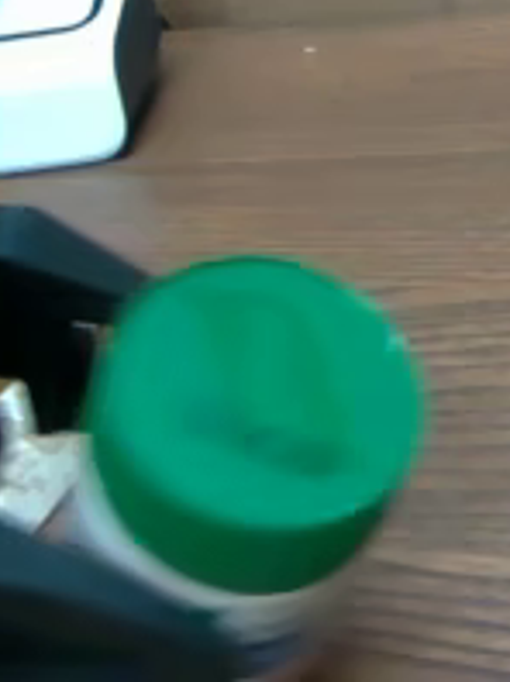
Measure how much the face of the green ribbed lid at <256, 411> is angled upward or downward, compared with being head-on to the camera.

up by 33°

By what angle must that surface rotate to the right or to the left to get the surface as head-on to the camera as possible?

turn it left by 10°

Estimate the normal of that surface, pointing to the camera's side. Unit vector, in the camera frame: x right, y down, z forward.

[0.15, -0.58, -0.80]

